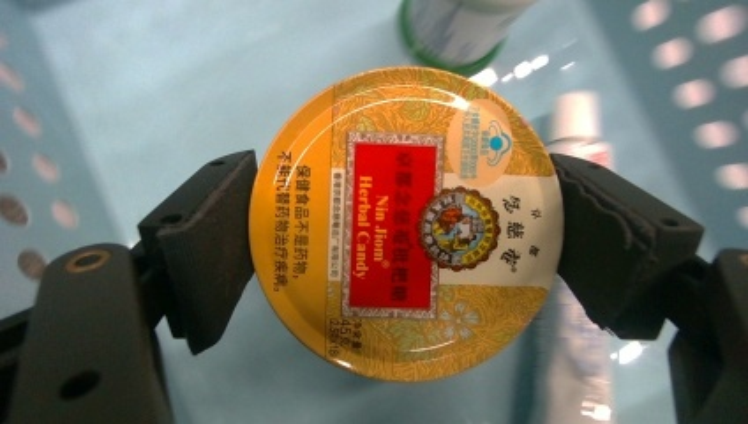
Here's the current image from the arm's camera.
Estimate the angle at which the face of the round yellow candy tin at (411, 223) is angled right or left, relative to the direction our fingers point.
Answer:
right by 1°
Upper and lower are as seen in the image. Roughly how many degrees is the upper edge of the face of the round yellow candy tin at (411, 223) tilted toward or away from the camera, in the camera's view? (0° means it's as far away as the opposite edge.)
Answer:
toward by 3°
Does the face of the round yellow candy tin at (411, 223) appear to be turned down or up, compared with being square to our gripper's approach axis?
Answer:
up
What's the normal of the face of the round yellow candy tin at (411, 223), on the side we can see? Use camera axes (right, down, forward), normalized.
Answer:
(0.02, 0.02, -1.00)
